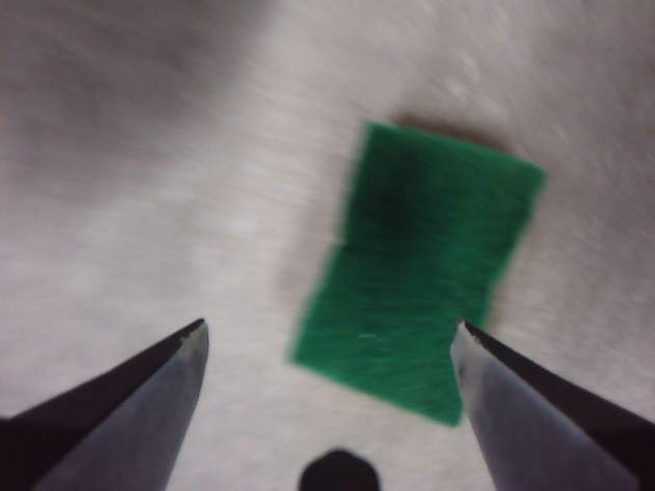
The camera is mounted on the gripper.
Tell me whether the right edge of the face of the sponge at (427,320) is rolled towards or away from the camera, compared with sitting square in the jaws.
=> towards
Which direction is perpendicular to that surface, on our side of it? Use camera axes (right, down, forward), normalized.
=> (-0.22, -0.03, -0.97)
